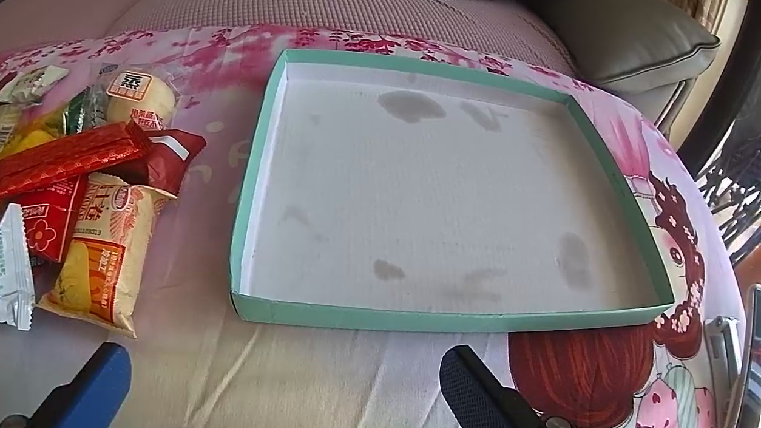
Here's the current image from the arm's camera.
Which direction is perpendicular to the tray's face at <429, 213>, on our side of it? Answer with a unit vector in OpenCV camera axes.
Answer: x=0.17, y=-0.61, z=-0.77
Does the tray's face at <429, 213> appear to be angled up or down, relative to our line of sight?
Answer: up
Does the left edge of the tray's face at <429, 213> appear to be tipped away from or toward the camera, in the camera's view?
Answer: toward
